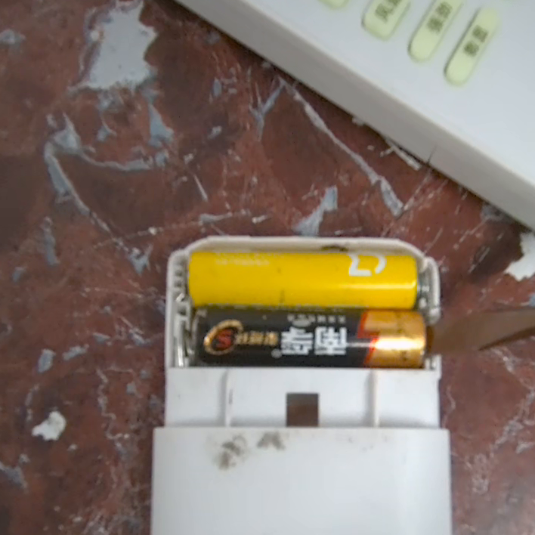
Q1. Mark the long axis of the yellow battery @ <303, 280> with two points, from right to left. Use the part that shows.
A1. <419, 280> and <188, 281>

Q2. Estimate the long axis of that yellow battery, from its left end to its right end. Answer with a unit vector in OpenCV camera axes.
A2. (1.00, -0.01, -0.08)

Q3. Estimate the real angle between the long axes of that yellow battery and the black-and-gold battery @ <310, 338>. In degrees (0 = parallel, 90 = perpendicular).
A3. 1°.

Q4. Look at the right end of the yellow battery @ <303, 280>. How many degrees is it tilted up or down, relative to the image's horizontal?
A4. 0°.

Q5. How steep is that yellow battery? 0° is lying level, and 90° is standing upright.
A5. 3°.

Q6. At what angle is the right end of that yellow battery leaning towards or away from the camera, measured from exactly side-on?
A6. 0°.

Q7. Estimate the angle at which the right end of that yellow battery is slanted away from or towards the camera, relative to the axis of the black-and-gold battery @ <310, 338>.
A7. 1° towards.

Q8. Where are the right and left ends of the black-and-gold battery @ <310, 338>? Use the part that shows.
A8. <427, 340> and <193, 337>

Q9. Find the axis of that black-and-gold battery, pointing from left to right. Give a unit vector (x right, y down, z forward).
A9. (1.00, 0.01, -0.06)

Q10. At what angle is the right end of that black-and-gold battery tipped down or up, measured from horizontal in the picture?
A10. 1° down.

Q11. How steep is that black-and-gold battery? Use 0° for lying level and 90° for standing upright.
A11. 2°.

